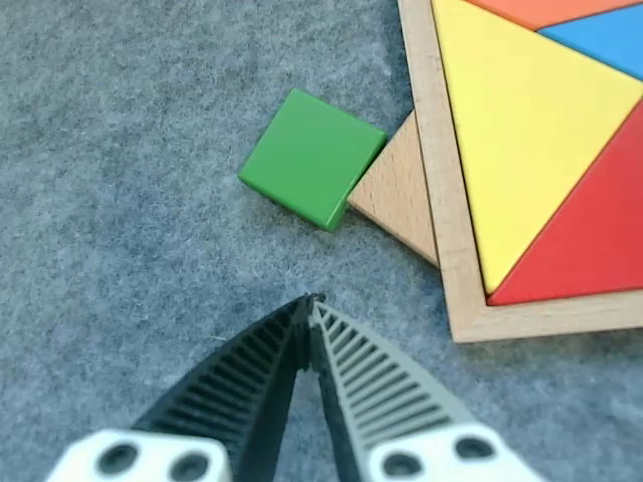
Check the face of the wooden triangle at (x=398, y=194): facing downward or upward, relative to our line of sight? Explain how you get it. Normal (right, down, forward): (-0.21, -0.16, -0.96)
Result: up
